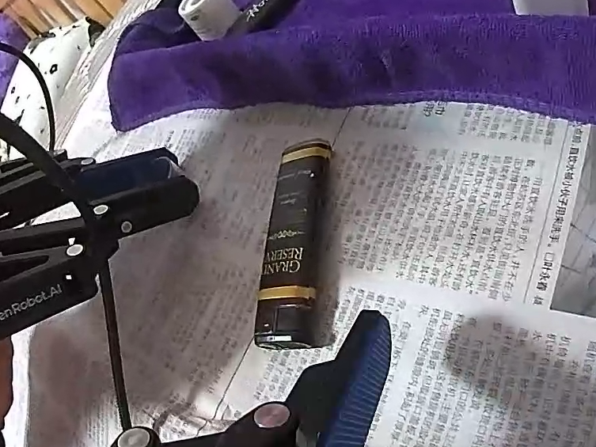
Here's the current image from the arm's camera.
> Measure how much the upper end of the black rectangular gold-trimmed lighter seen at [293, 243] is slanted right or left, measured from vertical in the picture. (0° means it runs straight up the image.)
Right by 7°
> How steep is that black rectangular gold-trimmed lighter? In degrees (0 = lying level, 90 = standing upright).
1°
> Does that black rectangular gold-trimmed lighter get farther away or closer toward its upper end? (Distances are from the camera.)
Farther away
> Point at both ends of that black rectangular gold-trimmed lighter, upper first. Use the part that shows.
[309, 138] and [283, 349]
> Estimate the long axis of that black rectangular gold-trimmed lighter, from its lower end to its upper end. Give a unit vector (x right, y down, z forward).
x=0.13, y=-0.90, z=0.43
